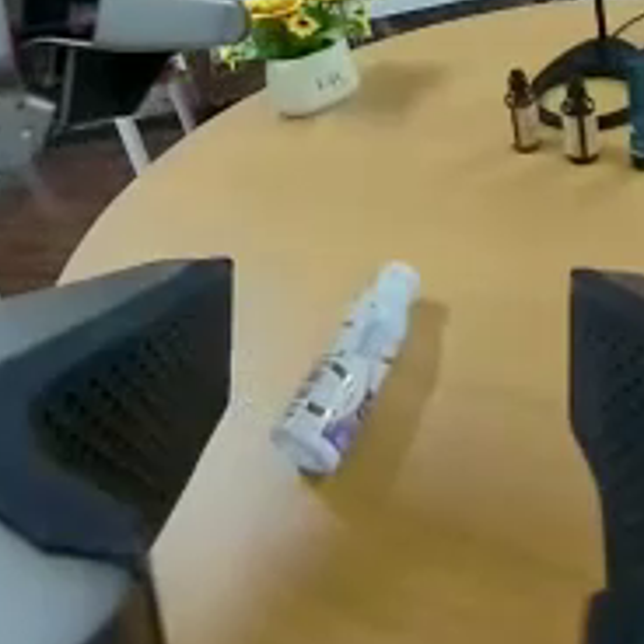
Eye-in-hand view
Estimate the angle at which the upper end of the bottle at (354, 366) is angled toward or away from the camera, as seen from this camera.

away by 31°

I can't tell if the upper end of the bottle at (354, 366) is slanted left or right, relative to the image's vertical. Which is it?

right

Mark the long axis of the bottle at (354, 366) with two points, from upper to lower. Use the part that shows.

(408, 268) and (294, 468)

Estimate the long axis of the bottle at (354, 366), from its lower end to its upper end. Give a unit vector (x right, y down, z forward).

(0.47, -0.71, 0.52)

